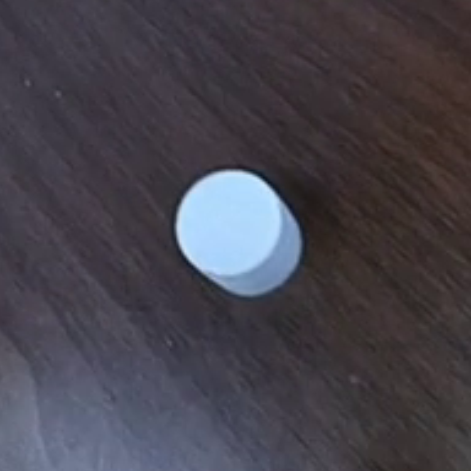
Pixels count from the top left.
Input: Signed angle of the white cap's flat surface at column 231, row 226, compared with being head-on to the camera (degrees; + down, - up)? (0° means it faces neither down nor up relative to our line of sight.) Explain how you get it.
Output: Normal (right, down, forward): x=-0.22, y=-0.23, z=-0.95
Result: -14
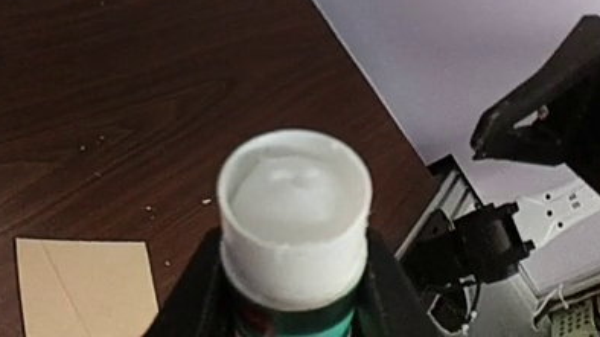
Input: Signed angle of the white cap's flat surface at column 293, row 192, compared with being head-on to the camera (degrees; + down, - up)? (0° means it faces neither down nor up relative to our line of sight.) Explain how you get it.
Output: Normal (right, down, forward): x=-0.03, y=-0.54, z=-0.84
Result: -30
